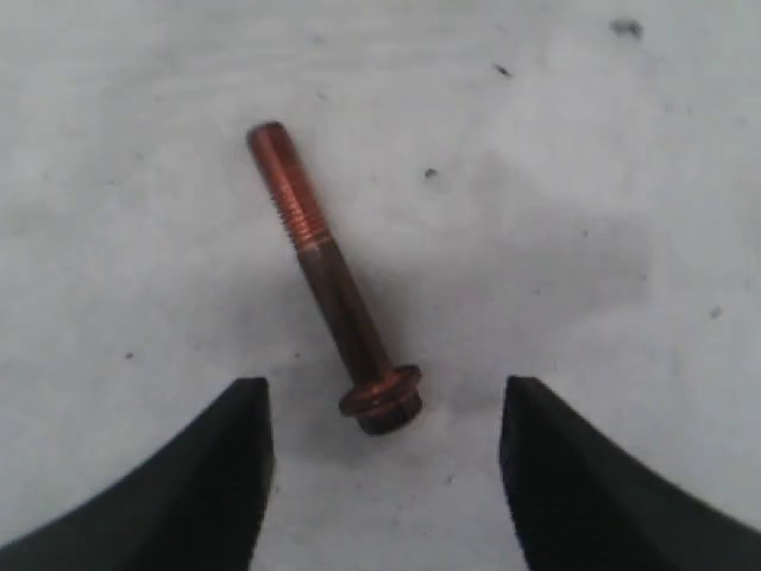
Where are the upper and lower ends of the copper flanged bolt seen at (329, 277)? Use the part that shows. (260, 125) and (398, 428)
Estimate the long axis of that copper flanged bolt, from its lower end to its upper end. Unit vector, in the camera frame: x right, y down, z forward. (-0.41, -0.91, -0.09)
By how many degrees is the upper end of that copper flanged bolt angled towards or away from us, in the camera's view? Towards by 2°
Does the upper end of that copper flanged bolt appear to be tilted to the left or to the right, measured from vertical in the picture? Left
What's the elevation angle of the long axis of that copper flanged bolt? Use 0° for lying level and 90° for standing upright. 5°
